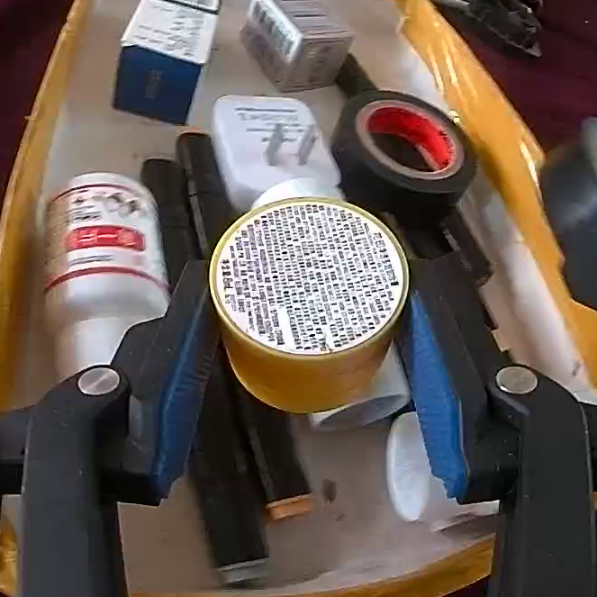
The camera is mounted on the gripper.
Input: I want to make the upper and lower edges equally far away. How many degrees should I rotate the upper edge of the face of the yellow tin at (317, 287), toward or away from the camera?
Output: Turn it toward the camera by 31°
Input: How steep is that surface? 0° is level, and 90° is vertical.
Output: 18°
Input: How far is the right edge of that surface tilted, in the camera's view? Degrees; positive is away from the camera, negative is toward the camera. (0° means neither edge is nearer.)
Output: 3
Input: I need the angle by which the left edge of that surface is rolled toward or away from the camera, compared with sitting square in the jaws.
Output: Toward the camera by 1°
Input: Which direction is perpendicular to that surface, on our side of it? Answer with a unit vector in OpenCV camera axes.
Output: [0.02, -0.49, -0.87]
